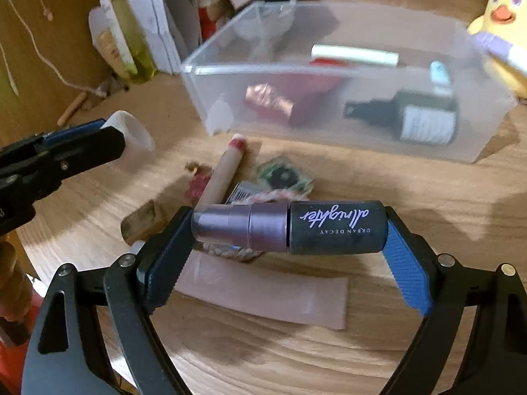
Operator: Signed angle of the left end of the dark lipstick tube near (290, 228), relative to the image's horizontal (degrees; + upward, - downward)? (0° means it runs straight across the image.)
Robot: 2
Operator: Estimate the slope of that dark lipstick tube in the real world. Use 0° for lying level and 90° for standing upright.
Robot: 3 deg
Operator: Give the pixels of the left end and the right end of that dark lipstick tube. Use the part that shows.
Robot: (193, 219) and (387, 228)
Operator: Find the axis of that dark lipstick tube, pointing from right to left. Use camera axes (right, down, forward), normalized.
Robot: (-0.98, -0.05, 0.19)
